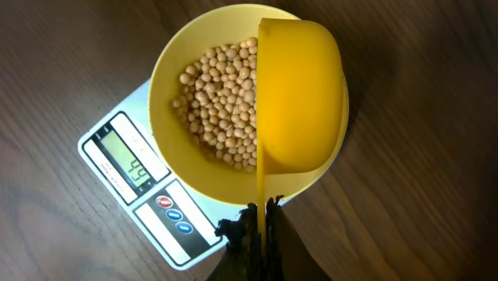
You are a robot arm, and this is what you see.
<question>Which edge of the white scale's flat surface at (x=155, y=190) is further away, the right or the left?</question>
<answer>left</answer>
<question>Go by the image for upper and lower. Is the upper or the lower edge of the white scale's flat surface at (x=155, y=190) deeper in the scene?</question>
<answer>lower</answer>
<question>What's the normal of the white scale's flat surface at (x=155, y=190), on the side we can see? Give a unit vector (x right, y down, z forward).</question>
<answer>x=-0.14, y=0.20, z=-0.97</answer>
